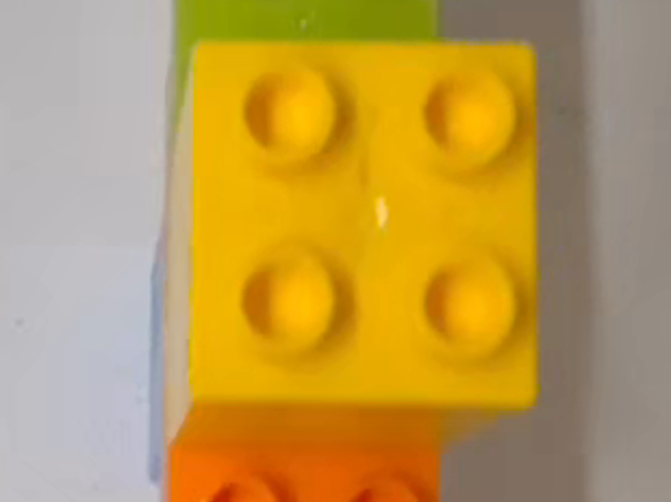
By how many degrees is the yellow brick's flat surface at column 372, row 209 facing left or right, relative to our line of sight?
15 degrees right.
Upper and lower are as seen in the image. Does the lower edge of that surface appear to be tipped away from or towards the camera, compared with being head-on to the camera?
Towards the camera.
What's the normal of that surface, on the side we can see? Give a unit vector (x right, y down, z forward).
(0.23, -0.15, -0.96)
